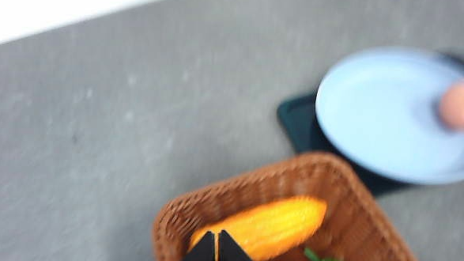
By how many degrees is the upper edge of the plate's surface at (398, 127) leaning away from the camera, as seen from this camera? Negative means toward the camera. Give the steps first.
Normal (right, down, forward): x=-0.06, y=-0.64, z=-0.76
Result: 42
